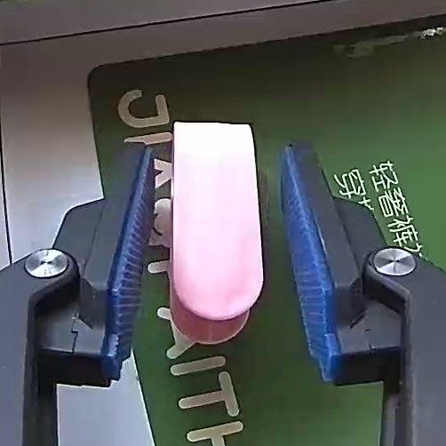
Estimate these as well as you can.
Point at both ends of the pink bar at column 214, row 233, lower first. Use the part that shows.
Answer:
column 221, row 345 and column 207, row 121
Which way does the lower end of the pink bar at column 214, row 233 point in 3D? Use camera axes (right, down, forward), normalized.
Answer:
(0.07, 0.96, -0.28)
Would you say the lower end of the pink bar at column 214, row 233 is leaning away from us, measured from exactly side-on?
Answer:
No.
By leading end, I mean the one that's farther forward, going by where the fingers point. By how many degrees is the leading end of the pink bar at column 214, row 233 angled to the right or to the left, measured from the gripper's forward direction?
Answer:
4° left.
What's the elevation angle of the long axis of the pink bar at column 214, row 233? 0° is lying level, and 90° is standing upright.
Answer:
2°.
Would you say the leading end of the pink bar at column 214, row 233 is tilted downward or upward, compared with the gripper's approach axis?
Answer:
Up.
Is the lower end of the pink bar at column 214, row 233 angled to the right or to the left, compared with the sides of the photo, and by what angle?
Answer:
4° right.
